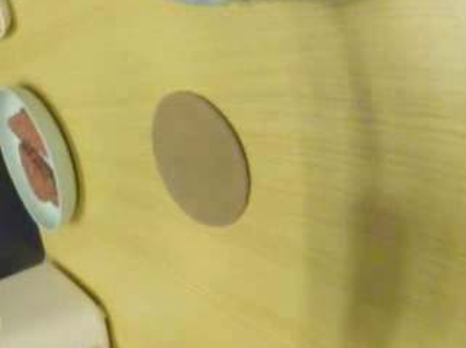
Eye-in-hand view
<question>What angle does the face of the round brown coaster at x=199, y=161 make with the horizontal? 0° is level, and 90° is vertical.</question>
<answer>4 degrees</answer>
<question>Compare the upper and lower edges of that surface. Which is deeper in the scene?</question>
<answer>the lower edge</answer>
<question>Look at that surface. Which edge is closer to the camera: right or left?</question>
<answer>the right edge</answer>
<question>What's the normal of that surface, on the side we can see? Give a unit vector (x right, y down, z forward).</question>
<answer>[-0.72, 0.21, -0.67]</answer>
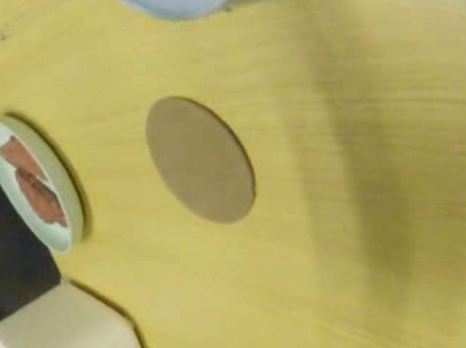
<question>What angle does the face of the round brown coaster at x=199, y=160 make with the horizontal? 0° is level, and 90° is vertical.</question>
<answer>1 degree</answer>
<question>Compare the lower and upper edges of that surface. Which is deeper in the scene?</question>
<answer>the lower edge</answer>
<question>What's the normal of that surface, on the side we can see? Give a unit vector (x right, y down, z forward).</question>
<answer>[-0.66, 0.36, -0.66]</answer>
